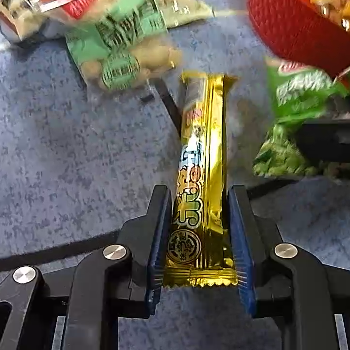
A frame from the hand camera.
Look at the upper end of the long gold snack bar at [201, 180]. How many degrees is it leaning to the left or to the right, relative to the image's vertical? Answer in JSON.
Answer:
{"direction": "right", "degrees": 2}
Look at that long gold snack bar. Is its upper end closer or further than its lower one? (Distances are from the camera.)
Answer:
further
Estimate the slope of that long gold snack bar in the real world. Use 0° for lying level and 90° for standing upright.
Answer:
1 deg
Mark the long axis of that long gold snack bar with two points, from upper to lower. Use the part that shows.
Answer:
[204, 72] and [198, 287]
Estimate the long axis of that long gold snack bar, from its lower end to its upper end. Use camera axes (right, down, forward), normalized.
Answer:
x=0.07, y=-0.87, z=0.48
